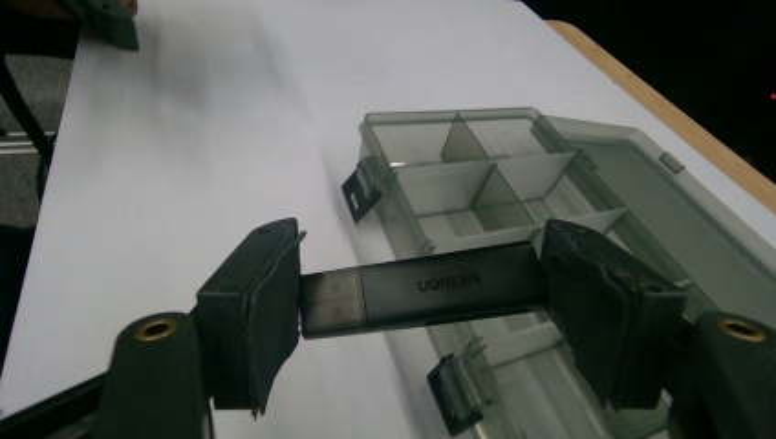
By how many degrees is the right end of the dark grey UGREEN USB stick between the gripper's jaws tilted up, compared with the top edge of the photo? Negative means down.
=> 8
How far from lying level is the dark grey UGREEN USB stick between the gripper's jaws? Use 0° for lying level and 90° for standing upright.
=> 15°
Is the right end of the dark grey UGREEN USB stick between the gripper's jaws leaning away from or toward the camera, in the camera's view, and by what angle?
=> Away from the camera by 5°
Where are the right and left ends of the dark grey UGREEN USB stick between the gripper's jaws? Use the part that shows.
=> (543, 275) and (299, 310)
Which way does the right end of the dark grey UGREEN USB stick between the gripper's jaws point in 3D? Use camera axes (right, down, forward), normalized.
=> (0.99, -0.13, 0.02)
